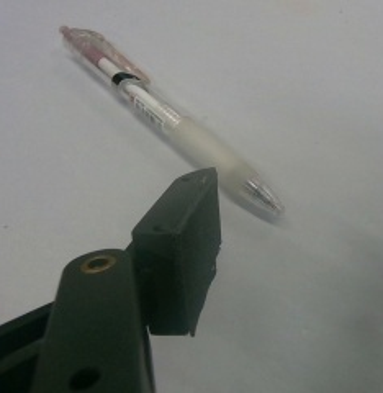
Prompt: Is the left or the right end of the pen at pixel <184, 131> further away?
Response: left

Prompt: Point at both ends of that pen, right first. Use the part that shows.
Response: <279, 215> and <63, 25>

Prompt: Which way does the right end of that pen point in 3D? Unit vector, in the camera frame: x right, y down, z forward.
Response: (0.61, 0.61, -0.51)

